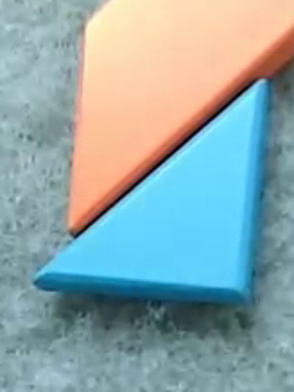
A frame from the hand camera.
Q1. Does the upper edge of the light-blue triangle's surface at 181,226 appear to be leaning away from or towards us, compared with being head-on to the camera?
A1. away

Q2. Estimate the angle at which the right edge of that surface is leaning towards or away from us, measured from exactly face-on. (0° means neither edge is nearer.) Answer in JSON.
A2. {"direction": "towards", "degrees": 7}

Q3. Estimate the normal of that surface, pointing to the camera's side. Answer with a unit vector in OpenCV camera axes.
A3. x=-0.15, y=-0.35, z=-0.92

